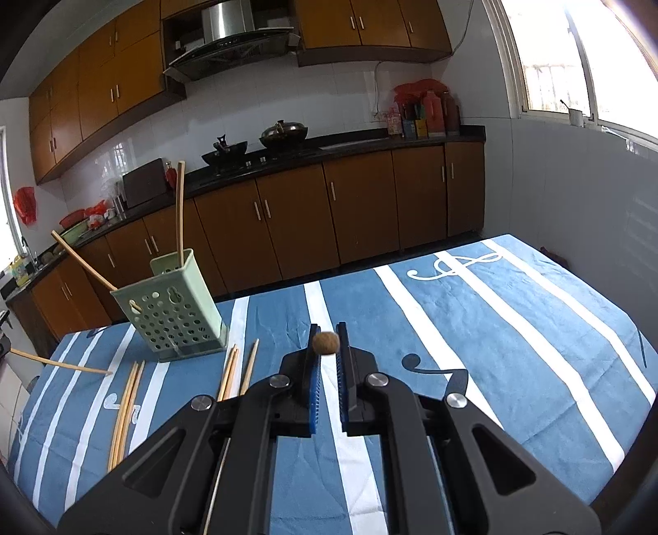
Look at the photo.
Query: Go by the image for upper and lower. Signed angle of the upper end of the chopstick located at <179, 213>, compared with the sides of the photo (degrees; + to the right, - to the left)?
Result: 0
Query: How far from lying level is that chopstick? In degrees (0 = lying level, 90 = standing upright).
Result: 66 deg
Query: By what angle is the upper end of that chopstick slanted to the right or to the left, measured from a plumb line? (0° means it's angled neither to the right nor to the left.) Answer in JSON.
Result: {"direction": "right", "degrees": 18}
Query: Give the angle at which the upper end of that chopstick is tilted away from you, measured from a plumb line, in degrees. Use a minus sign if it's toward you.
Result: -17
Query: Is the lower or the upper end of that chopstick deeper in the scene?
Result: Lower
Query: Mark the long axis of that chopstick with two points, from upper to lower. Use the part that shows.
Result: <181, 160> and <181, 267>
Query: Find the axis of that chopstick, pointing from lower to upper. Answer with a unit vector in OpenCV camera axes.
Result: [0.25, -0.82, -0.51]
